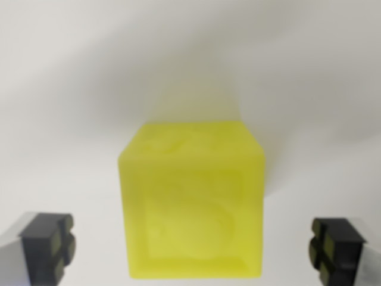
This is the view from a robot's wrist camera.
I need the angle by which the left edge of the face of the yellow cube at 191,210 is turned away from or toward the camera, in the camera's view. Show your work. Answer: Normal (right, down, forward): [-0.04, 0.24, -0.97]
Result: 2 deg away
